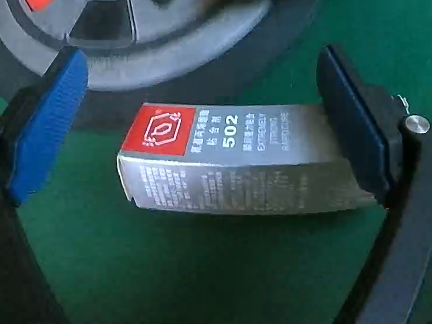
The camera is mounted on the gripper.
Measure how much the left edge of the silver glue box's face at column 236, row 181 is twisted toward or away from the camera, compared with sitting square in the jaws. Away by 9 deg
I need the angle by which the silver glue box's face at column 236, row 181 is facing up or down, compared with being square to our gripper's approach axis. 0 deg
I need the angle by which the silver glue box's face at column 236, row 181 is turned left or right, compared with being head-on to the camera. Left by 6 deg
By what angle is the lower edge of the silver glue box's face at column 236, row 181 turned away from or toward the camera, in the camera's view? Away by 50 deg
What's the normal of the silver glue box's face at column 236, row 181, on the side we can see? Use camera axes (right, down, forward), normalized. [-0.11, 0.73, -0.68]
